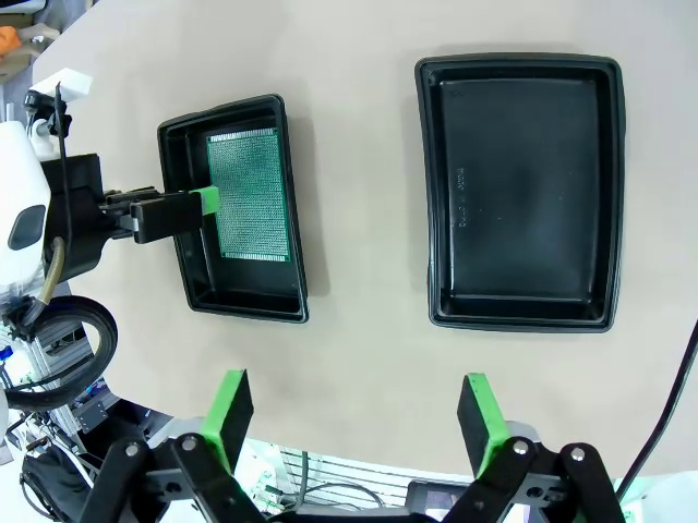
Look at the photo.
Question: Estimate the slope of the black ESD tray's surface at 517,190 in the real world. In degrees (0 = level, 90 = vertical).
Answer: 1°.

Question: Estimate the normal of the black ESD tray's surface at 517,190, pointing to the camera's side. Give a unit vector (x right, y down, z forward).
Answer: [-0.34, 0.31, -0.89]

